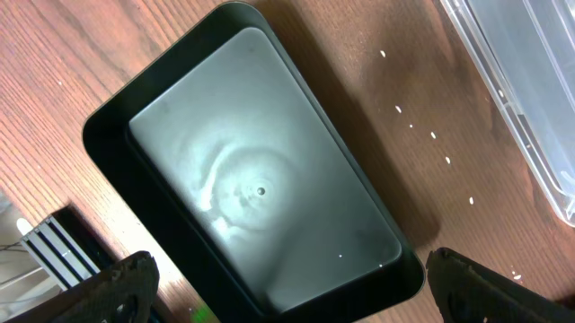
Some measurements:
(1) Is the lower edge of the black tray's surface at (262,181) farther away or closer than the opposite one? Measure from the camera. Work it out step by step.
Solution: Normal (right, down, forward): (-0.15, 0.25, -0.96)
Result: Farther away.
